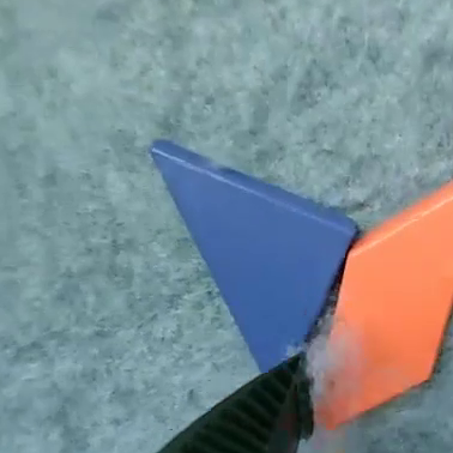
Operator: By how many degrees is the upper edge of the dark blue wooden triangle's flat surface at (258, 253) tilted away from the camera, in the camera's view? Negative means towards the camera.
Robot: -17
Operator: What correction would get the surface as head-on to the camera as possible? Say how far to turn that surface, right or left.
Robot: Turn it right by 14 deg.
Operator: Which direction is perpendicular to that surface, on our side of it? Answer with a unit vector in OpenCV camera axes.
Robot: (-0.28, 0.24, -0.93)
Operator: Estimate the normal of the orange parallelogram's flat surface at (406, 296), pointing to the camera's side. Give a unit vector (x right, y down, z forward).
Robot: (-0.25, 0.25, -0.94)
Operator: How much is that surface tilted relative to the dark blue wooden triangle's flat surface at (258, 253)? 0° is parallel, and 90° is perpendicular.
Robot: 2 deg.
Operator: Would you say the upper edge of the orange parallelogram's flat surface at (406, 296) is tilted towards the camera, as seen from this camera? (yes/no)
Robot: Yes.
